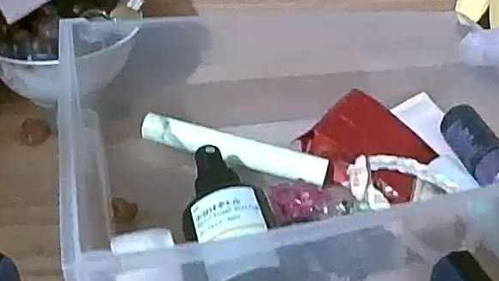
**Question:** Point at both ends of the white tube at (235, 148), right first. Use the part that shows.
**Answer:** (328, 174) and (142, 122)

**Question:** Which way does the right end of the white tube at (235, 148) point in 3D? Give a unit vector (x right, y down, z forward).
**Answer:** [0.96, 0.26, -0.13]

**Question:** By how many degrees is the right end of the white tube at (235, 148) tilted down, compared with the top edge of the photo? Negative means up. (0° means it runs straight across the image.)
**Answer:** 16

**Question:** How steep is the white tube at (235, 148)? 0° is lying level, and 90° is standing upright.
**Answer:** 2°

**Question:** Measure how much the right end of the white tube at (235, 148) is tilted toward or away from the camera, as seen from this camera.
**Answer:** 9° toward

